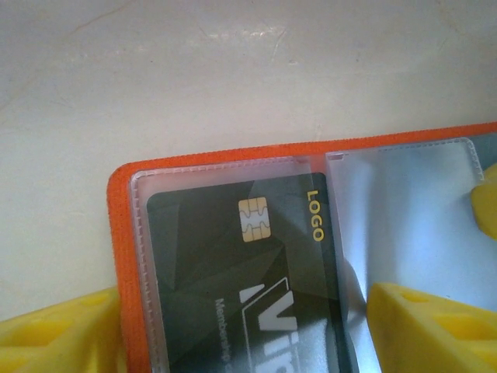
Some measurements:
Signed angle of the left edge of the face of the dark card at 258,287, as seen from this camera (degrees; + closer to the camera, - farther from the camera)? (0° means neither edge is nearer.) 18
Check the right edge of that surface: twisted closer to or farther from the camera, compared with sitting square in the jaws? Farther
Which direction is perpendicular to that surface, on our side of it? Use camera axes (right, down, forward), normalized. x=0.27, y=-0.10, z=-0.96
